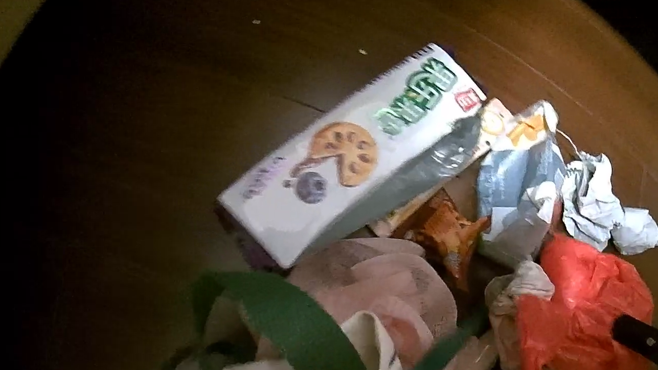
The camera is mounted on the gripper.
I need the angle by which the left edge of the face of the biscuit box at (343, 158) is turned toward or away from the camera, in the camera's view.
9° toward
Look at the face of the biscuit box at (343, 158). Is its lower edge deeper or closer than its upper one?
Closer
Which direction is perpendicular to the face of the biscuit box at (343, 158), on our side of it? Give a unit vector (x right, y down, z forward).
(0.11, -0.22, -0.97)
